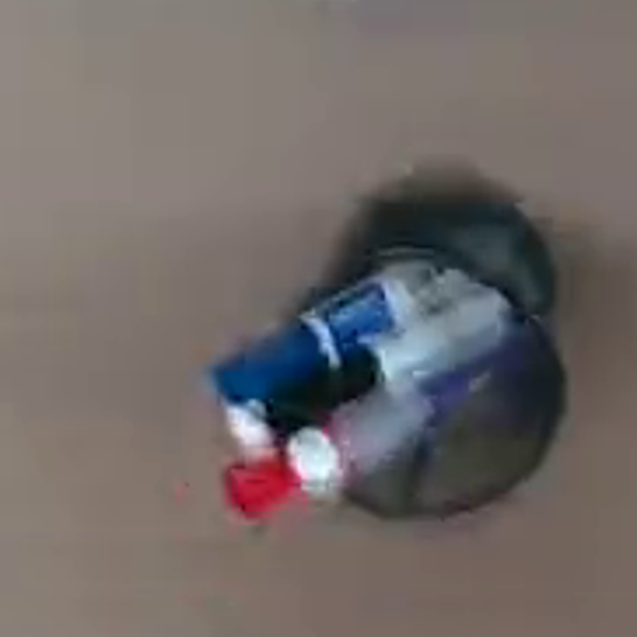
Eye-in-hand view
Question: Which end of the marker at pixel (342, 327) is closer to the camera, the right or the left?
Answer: left

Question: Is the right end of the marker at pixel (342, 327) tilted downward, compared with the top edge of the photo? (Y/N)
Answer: N

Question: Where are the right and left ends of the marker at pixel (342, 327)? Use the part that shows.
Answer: (466, 260) and (217, 394)

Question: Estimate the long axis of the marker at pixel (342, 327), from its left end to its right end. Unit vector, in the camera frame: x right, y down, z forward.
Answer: [0.72, -0.38, 0.58]

